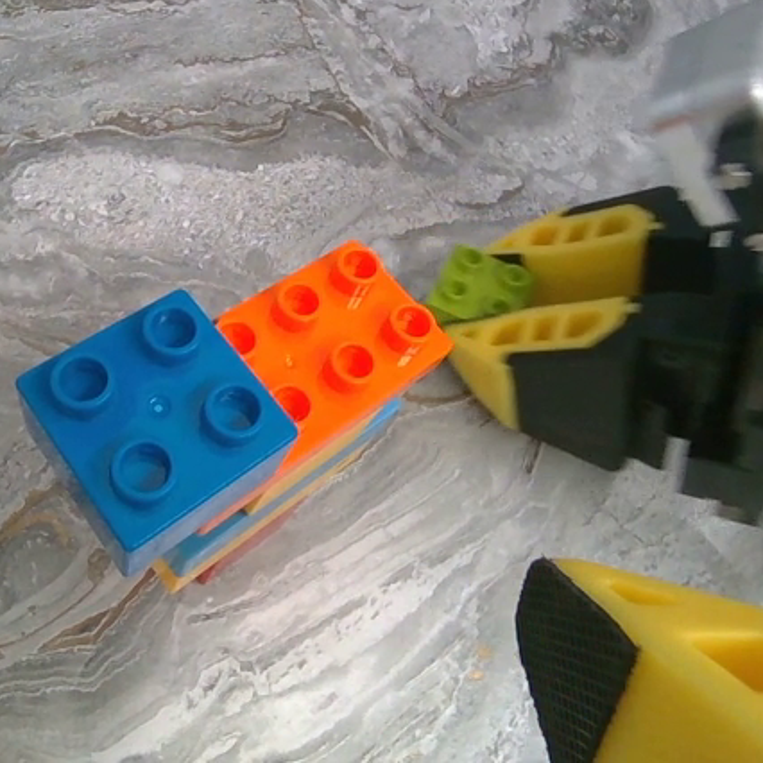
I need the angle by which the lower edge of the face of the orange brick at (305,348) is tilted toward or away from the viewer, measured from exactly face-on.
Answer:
28 degrees toward the viewer
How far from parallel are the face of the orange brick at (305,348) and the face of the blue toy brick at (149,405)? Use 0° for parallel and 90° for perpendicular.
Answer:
1 degree
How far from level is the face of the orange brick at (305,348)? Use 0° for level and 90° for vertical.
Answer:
3 degrees
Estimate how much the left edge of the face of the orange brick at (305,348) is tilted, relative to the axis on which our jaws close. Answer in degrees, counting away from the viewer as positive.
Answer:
-11
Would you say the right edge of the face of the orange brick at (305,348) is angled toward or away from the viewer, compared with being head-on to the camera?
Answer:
Away from the viewer
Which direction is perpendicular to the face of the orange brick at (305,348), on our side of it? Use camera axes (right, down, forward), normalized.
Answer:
x=0.37, y=-0.41, z=-0.83
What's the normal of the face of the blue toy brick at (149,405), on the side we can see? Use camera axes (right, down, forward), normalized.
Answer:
x=0.35, y=-0.42, z=-0.84
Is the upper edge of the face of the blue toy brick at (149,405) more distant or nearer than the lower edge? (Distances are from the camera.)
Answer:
More distant
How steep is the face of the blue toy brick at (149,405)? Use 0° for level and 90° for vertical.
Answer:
2 degrees
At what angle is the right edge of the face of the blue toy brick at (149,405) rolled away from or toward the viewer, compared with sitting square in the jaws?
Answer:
10 degrees away from the viewer
